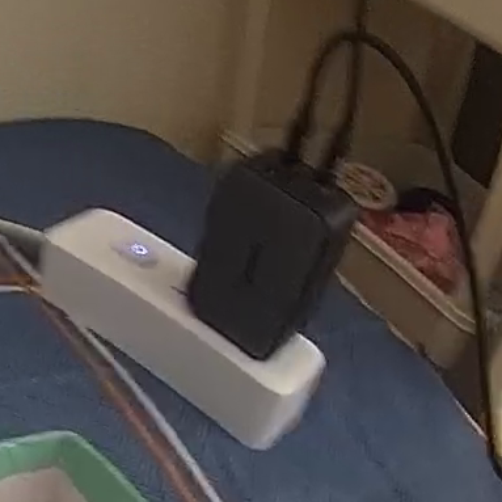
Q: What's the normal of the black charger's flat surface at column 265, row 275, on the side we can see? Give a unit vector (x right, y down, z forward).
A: (-0.36, 0.28, -0.89)
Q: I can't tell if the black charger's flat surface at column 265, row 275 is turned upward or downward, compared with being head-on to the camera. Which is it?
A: down
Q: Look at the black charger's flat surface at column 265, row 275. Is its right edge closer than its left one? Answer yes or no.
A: yes
